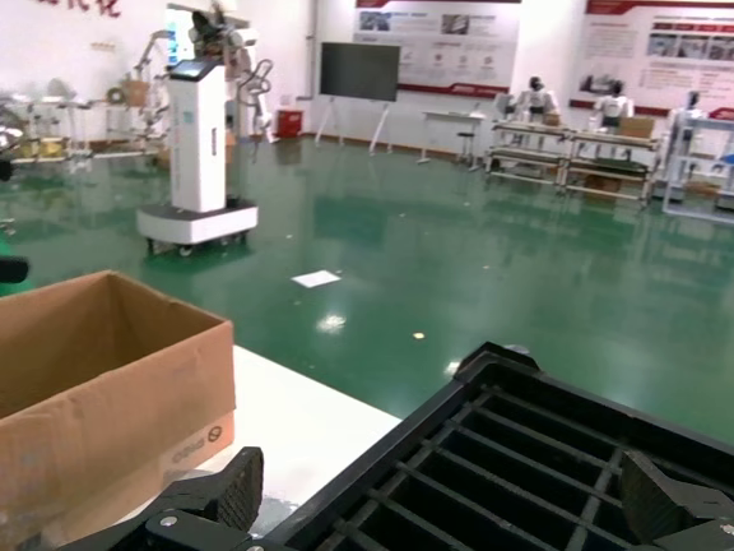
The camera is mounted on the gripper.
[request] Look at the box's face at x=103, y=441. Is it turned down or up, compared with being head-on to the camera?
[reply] Down
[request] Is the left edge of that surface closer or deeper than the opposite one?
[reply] Closer
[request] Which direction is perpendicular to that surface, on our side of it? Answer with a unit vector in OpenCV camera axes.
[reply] x=0.82, y=0.26, z=-0.51
